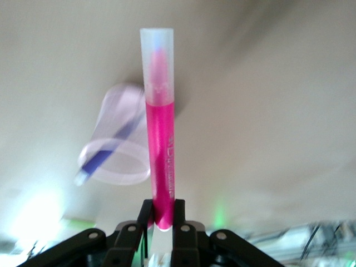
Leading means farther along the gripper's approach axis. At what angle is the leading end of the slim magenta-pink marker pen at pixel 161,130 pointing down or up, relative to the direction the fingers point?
70° down
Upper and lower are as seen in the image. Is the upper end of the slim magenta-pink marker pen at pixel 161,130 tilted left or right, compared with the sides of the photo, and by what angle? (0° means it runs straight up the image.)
1° left
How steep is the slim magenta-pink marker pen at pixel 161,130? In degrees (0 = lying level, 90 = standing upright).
25°
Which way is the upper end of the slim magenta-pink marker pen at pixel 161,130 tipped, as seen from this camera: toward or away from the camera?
toward
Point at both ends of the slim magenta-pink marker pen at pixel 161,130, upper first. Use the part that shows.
158,28 and 163,230
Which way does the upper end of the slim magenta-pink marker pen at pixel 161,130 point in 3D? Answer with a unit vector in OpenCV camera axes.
x=0.01, y=-0.90, z=-0.44
